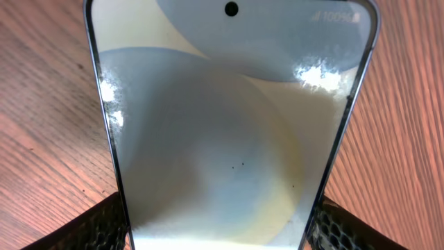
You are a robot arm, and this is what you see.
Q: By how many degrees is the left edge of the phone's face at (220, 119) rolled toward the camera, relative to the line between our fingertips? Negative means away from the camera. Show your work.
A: Normal (right, down, forward): (-0.03, 0.43, -0.90)
Line between the fingertips: (1.00, 0.01, 0.00)
Result: -1
